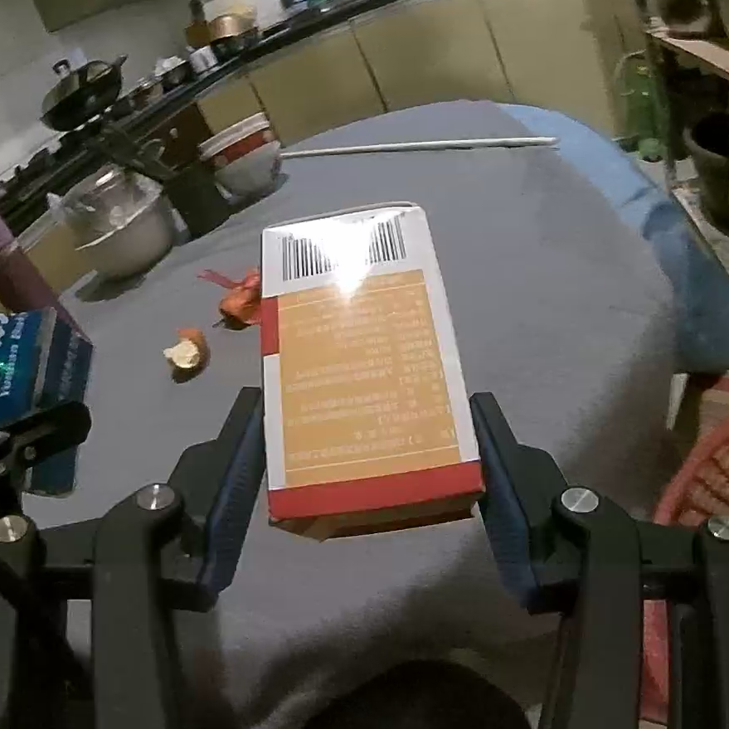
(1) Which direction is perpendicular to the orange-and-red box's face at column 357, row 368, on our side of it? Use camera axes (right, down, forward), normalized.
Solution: (-0.10, -0.39, -0.92)
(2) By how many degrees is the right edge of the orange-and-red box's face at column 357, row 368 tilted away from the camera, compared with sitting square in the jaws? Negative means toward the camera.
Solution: -6
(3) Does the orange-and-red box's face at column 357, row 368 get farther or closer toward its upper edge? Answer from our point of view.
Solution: Farther
